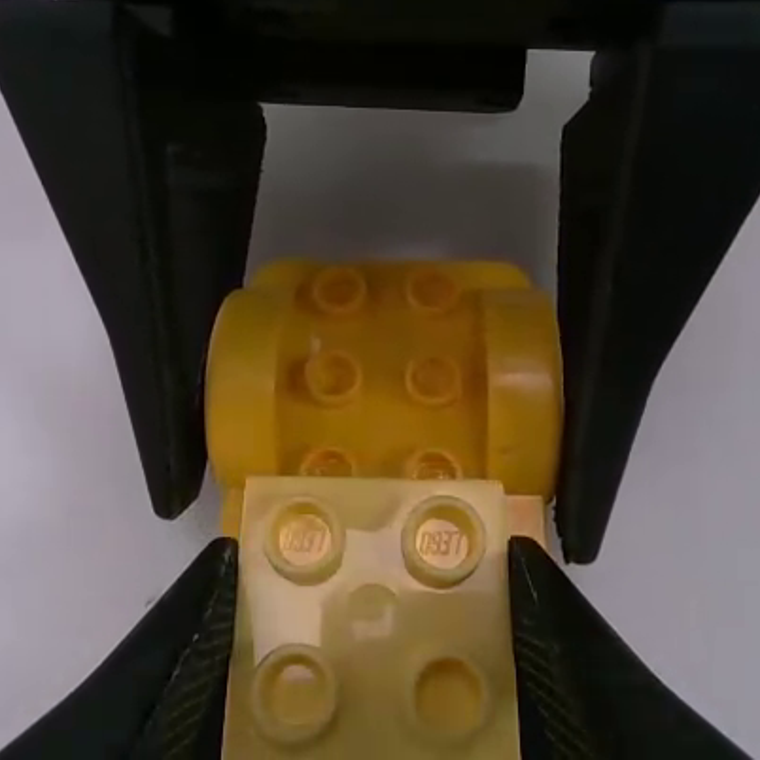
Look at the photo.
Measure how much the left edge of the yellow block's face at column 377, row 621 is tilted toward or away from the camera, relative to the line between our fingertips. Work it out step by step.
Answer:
Normal (right, down, forward): x=-0.02, y=-0.28, z=-0.96
Line between the fingertips: x=1.00, y=-0.01, z=0.02
Result: 2 degrees away
